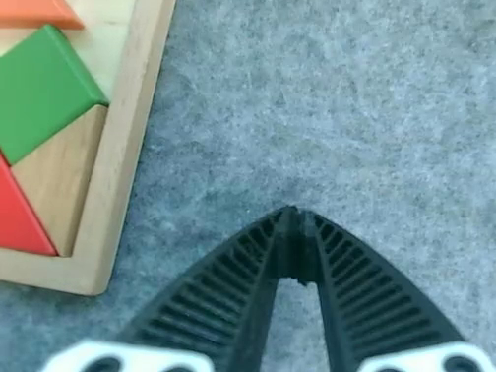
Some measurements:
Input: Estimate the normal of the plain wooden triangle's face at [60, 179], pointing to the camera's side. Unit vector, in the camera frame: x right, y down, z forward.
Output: (-0.19, -0.06, -0.98)
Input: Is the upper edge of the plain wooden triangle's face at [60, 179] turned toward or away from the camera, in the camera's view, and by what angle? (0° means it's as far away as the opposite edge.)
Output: 6° away
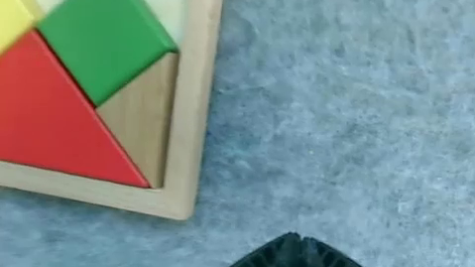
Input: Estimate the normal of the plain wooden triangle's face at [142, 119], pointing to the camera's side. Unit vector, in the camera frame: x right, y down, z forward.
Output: (-0.22, 0.08, -0.97)
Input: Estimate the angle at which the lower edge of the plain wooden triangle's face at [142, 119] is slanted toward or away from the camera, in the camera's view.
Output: 4° away
